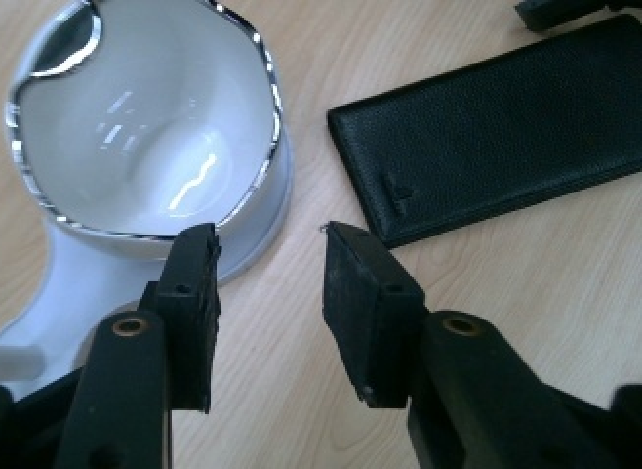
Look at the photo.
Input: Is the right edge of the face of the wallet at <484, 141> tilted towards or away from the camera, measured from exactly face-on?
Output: away
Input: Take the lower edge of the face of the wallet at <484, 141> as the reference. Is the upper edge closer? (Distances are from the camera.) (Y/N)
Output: N
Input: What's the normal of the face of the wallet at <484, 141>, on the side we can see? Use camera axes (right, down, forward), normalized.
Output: x=0.08, y=-0.23, z=-0.97
